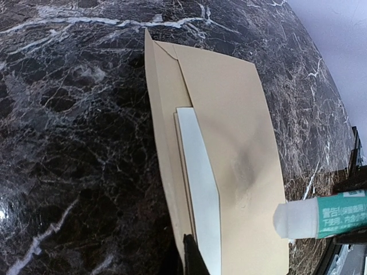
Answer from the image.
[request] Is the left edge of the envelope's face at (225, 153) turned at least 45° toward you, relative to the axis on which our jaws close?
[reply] No.
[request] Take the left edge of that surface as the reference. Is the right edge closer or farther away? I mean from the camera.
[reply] Farther away.
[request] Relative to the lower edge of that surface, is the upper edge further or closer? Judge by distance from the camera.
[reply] Further.
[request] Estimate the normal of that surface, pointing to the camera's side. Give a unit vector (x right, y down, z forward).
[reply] [0.49, -0.25, -0.84]
